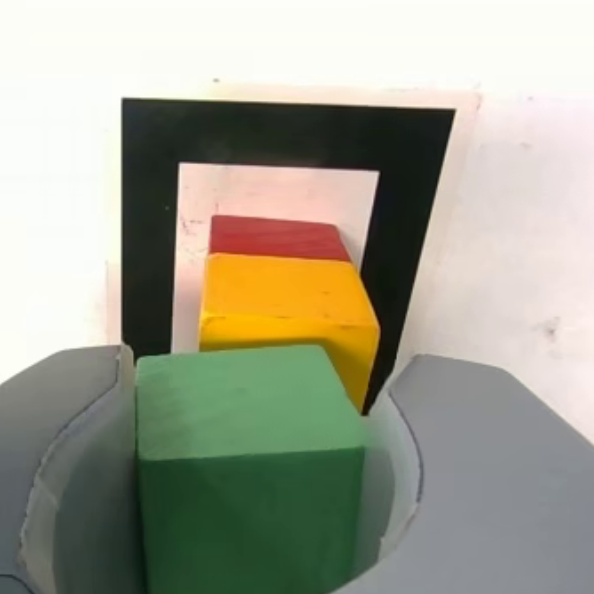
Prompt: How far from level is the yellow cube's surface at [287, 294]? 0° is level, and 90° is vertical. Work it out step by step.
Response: Normal (right, down, forward): x=0.13, y=-0.91, z=-0.39
Up: x=0.09, y=0.39, z=-0.91
Result: 90 degrees

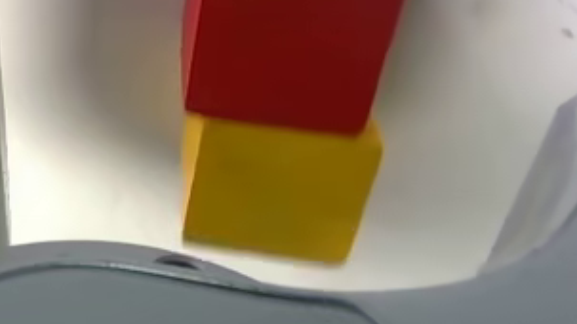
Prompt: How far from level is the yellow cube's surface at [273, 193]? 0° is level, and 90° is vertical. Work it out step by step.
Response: Normal (right, down, forward): x=0.10, y=0.61, z=-0.78
Up: x=0.10, y=0.63, z=-0.77
Result: 1 degree

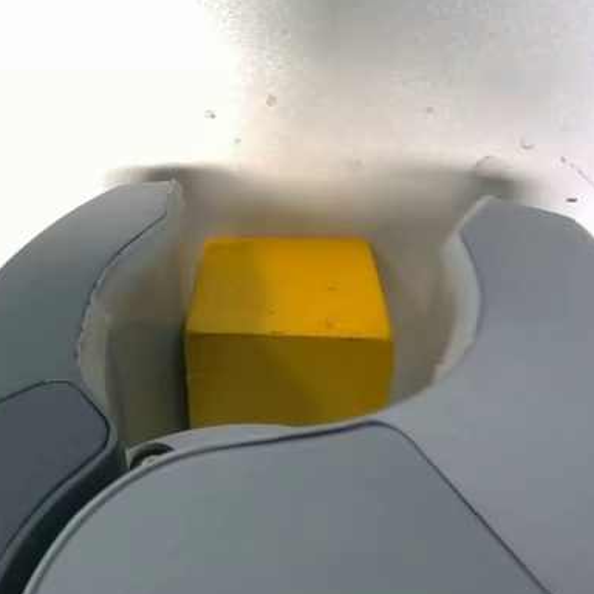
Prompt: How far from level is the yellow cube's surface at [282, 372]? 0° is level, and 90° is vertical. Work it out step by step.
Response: Normal (right, down, forward): x=0.05, y=0.47, z=-0.88
Up: x=0.02, y=0.55, z=-0.83
Result: 6 degrees

